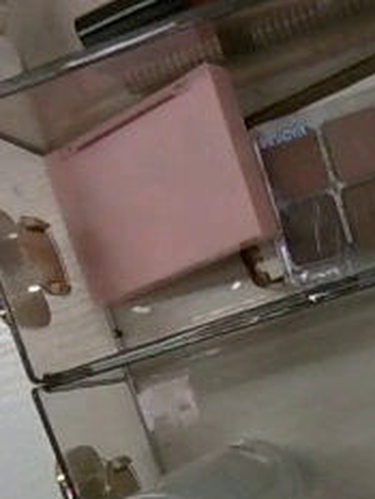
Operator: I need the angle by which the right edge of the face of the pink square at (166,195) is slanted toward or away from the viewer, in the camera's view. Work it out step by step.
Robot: Normal (right, down, forward): x=-0.56, y=0.02, z=-0.82
Result: 36° toward.
